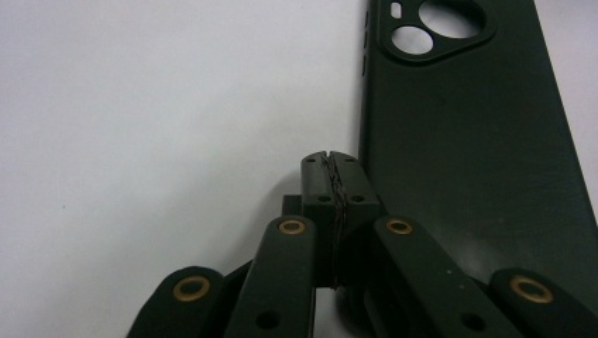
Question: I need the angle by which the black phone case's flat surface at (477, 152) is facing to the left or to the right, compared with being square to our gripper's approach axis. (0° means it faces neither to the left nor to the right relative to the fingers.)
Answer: 0°

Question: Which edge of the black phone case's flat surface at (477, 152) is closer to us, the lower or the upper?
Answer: The lower edge

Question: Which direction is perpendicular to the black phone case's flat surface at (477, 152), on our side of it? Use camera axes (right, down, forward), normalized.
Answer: (0.01, -0.42, -0.91)

